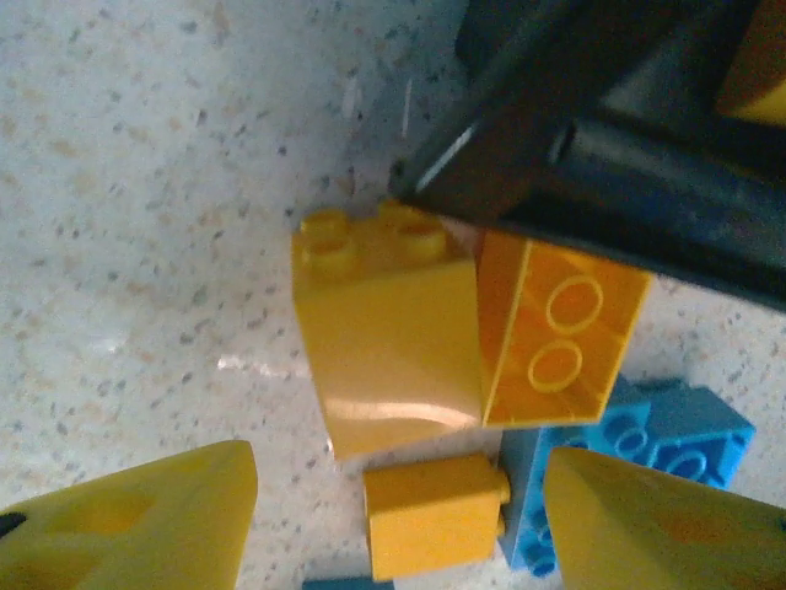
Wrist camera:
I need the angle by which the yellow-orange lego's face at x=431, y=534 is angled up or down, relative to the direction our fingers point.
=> 1° down
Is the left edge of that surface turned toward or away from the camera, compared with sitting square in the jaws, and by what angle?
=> 12° toward
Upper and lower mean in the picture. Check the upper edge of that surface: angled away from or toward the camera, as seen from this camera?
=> toward
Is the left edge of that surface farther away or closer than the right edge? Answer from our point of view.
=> closer
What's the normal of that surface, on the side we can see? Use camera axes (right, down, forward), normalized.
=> x=0.19, y=0.46, z=-0.87
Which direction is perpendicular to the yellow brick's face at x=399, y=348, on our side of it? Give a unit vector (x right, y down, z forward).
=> x=0.18, y=0.43, z=-0.89
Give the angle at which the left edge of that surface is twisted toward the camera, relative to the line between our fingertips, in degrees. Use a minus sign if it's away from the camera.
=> 11
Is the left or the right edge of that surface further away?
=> right
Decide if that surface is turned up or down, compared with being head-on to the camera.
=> down
